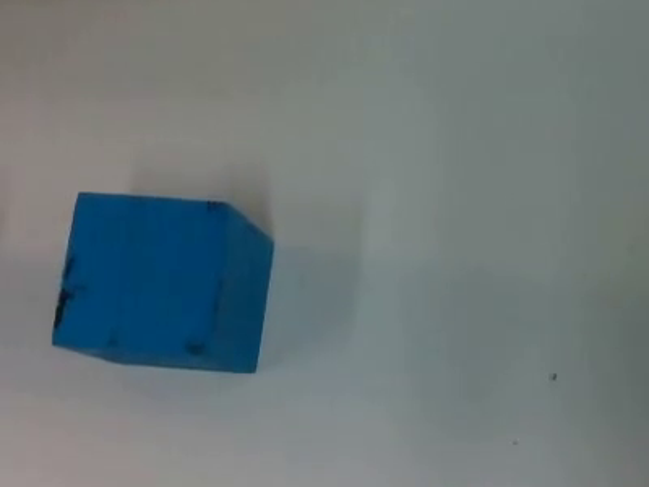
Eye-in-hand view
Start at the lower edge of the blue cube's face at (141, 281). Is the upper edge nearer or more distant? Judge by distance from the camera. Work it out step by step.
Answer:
Normal (right, down, forward): [-0.24, -0.27, -0.93]
Result: more distant
